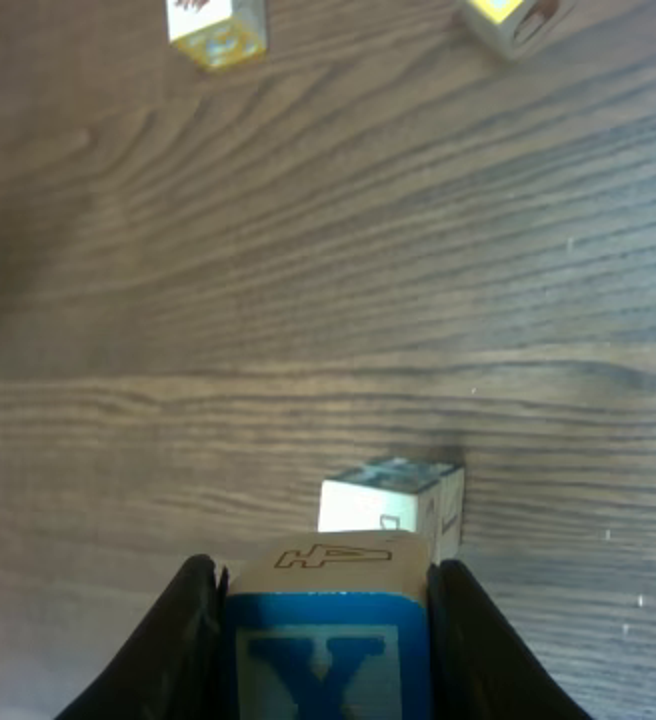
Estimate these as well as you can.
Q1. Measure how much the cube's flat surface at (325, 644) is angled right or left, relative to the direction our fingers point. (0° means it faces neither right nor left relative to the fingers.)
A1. 6 degrees left.

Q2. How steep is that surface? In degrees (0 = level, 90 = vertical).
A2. 18 degrees.

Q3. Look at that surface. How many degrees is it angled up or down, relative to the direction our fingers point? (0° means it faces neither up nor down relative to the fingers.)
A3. 26 degrees up.

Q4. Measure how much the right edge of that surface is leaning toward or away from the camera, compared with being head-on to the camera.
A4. 8 degrees toward.

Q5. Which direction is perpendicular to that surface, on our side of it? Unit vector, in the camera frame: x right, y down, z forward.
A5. [-0.13, -0.02, -0.99]

